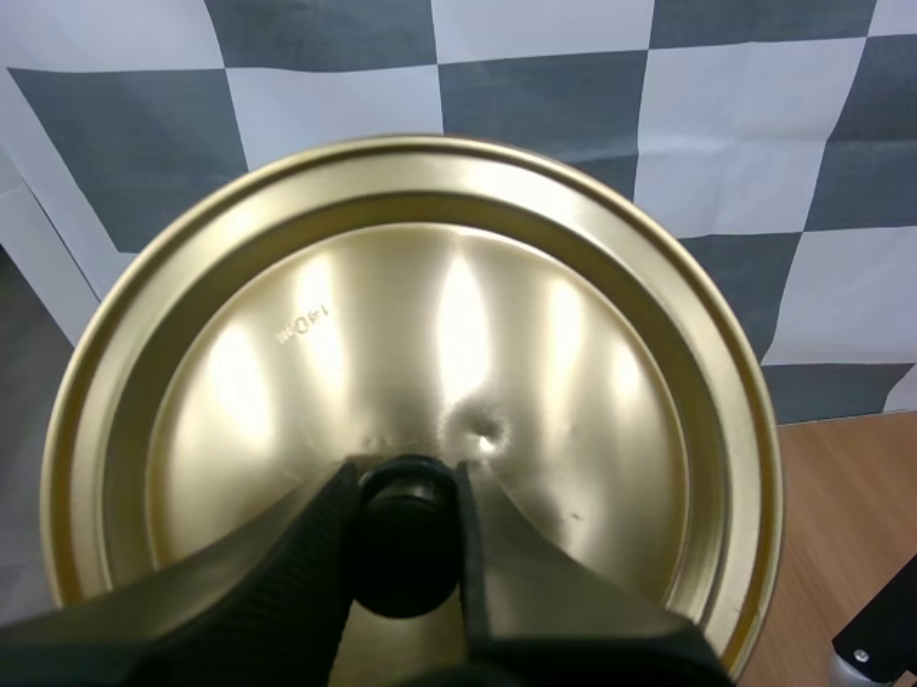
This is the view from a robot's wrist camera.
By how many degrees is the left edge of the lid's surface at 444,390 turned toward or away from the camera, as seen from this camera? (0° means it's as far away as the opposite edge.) 1° away
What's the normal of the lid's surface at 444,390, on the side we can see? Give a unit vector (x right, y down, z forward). [0.01, -0.05, -1.00]
